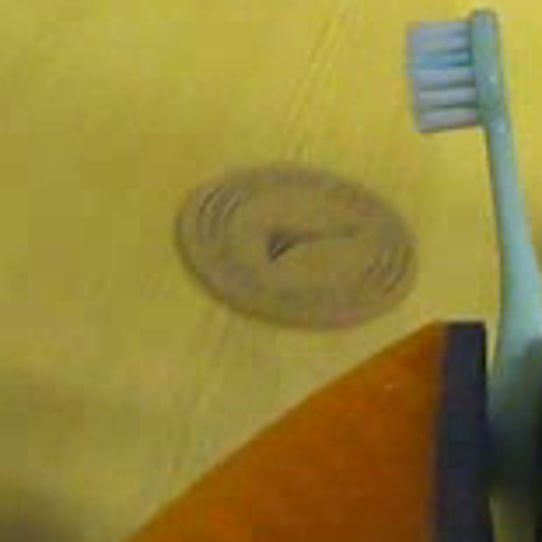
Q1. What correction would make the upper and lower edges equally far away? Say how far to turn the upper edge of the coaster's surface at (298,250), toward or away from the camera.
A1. turn it toward the camera by 40°

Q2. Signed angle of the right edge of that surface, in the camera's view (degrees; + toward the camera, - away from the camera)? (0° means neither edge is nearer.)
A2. -11

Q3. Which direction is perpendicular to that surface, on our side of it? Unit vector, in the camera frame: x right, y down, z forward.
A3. [0.13, -0.62, -0.77]

